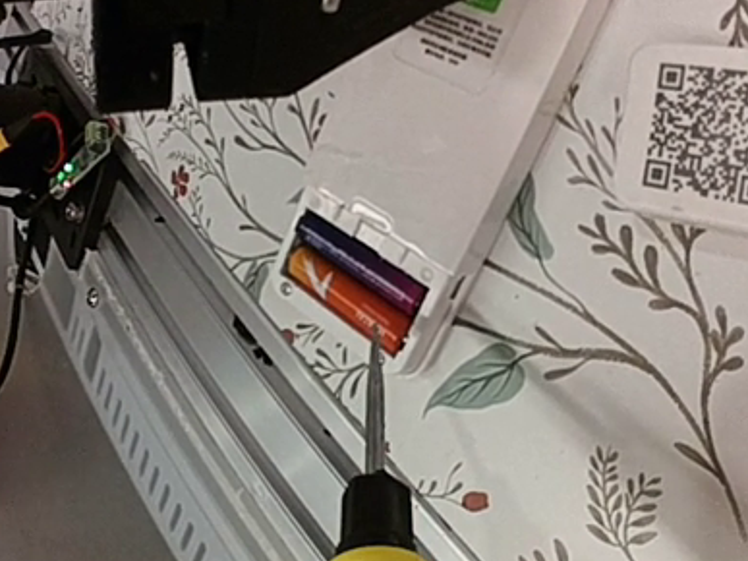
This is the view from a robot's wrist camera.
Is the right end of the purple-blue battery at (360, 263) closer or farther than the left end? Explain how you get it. Ends: right (422, 305); left (298, 221)
Axis, left to right (right, down, forward): [0.71, 0.49, -0.50]
Result: closer
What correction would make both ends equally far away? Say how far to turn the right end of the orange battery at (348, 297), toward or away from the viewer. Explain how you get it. Ends: right (408, 337); left (288, 258)
Axis, left to right (right, down, forward): [0.73, 0.46, -0.51]
Result: turn it away from the viewer by 32 degrees
